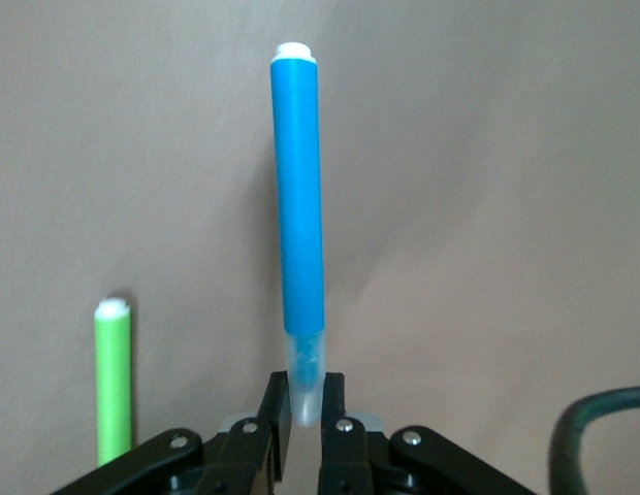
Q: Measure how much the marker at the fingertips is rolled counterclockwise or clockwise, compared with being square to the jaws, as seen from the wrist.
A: 0°.
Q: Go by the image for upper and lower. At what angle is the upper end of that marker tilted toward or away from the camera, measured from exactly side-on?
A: Toward the camera by 17°.
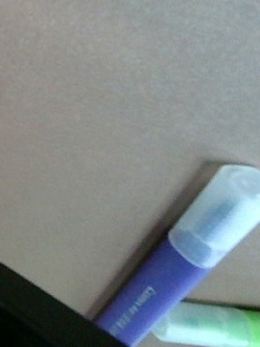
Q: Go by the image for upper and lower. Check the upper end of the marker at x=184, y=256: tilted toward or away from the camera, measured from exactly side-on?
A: Toward the camera.
